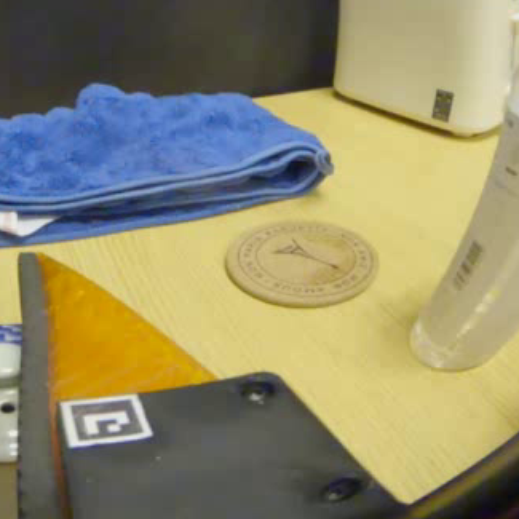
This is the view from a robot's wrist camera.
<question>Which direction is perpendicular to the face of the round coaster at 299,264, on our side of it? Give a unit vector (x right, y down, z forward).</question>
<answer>(0.12, -0.78, -0.62)</answer>
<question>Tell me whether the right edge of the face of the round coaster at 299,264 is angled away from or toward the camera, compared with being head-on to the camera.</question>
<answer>away from the camera</answer>
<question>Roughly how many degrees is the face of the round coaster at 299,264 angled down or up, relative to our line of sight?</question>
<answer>51° up</answer>
